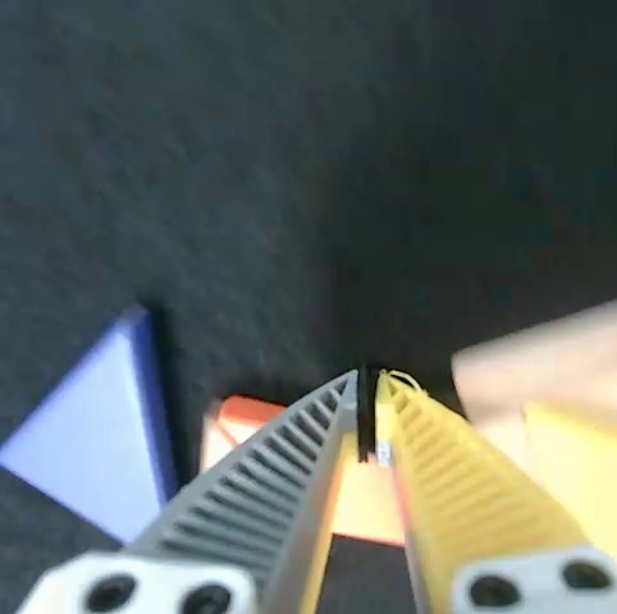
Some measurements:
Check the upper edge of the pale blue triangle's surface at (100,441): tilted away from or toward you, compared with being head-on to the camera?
toward
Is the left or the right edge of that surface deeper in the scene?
left
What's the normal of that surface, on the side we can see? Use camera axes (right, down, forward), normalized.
(-0.14, 0.46, -0.88)
